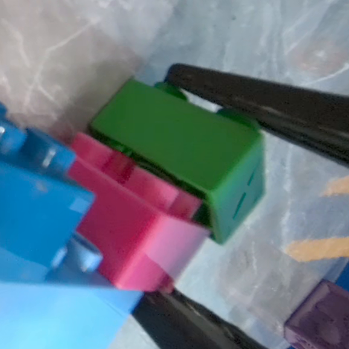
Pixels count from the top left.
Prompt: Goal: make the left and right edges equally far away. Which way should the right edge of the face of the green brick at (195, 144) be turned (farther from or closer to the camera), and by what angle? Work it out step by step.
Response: Normal (right, down, forward): x=-0.04, y=-0.42, z=-0.91
Result: Turn it farther from the camera by 1°.

